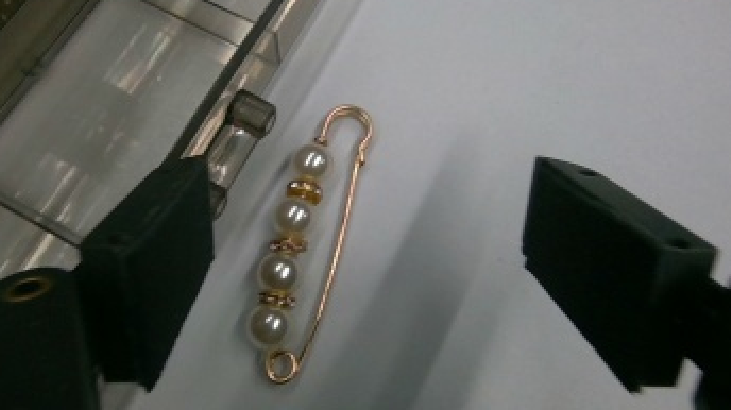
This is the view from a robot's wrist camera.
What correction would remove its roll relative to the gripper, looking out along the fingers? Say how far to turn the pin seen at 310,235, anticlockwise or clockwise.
turn it anticlockwise by 20°
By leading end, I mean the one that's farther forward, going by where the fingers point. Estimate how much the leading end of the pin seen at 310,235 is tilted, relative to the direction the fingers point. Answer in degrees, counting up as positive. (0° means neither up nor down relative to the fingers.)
54
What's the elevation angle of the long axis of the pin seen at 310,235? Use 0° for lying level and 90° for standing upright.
1°
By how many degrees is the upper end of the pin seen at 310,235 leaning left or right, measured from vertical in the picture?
right by 17°
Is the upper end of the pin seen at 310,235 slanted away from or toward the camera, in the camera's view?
away from the camera
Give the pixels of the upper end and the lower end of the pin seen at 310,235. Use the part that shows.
349,104 and 266,380
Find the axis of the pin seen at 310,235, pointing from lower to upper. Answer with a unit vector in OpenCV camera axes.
[0.26, -0.94, 0.23]
